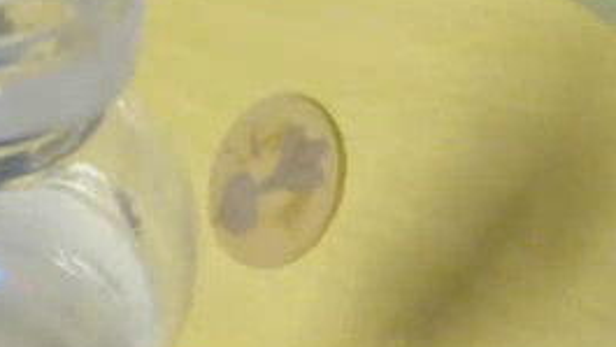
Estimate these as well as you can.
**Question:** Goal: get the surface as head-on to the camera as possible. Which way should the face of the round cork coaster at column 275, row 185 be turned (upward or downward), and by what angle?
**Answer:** turn it 11° down

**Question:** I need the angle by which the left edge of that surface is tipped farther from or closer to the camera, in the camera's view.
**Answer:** 45° farther

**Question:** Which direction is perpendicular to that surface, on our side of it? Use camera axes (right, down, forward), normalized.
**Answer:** [-0.67, -0.14, -0.73]

